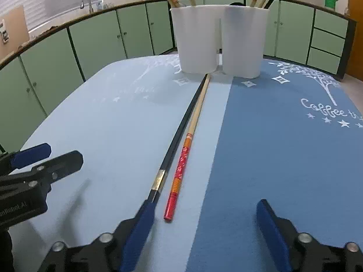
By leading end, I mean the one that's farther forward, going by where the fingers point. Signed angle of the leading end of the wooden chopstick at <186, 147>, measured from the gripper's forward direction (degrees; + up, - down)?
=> 36
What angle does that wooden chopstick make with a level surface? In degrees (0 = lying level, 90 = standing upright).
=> 0°
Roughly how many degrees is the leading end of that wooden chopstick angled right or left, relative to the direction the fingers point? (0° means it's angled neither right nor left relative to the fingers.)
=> 10° right
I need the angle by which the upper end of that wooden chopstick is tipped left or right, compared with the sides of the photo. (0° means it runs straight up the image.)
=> 16° right
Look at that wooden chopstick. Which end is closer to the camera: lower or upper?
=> The lower end
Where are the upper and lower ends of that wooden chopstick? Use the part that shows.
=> <209, 73> and <167, 221>
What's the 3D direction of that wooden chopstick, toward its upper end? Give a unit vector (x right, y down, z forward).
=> x=0.23, y=-0.69, z=0.69
